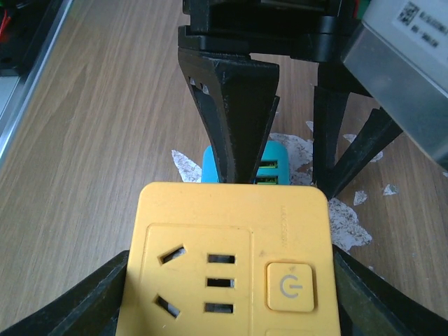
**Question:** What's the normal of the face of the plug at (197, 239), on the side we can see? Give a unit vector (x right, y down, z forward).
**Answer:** (-0.03, -0.37, -0.93)

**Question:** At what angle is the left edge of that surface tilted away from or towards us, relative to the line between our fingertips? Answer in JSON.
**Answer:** {"direction": "away", "degrees": 1}

